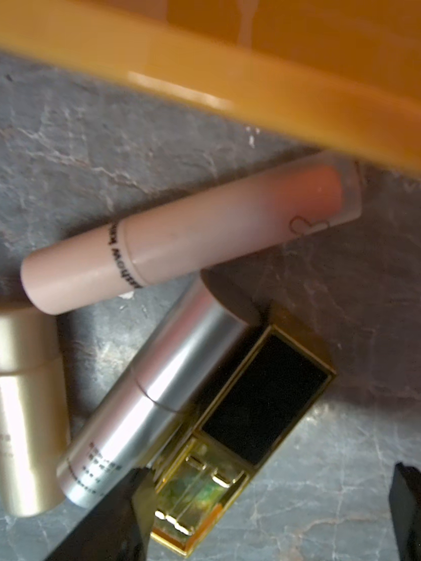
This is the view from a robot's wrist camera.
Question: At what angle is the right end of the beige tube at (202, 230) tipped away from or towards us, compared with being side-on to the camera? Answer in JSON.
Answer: {"direction": "towards", "degrees": 13}

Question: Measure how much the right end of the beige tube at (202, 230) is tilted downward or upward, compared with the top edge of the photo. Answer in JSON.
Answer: {"direction": "up", "degrees": 19}

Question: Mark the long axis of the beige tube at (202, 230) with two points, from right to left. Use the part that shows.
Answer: (359, 176) and (25, 290)

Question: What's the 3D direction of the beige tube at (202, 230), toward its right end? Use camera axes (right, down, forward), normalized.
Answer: [0.93, -0.30, -0.21]

